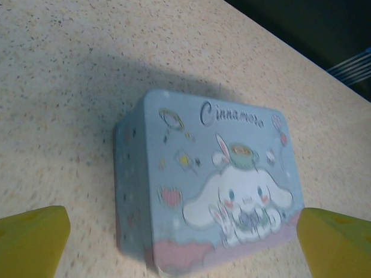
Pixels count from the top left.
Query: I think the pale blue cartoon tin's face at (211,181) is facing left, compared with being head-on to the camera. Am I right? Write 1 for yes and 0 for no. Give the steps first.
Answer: Normal (right, down, forward): x=0.55, y=-0.25, z=-0.80
Result: 0
